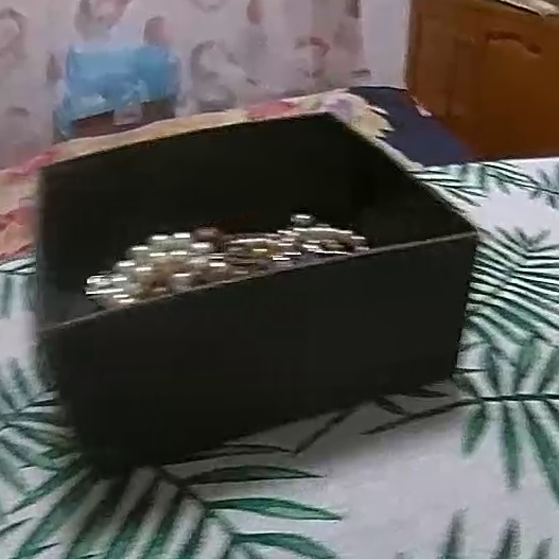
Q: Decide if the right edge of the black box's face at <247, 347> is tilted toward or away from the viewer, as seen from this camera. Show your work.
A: Normal (right, down, forward): [0.32, 0.50, -0.81]
Result: Away.
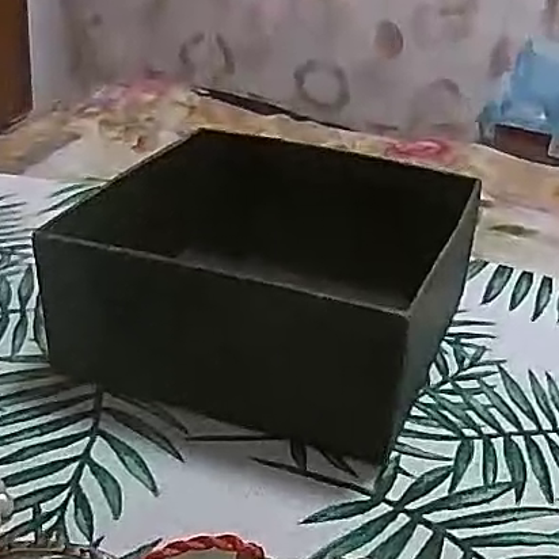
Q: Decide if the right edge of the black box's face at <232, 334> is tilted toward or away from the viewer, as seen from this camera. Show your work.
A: Normal (right, down, forward): [-0.36, 0.43, -0.83]
Result: Toward.
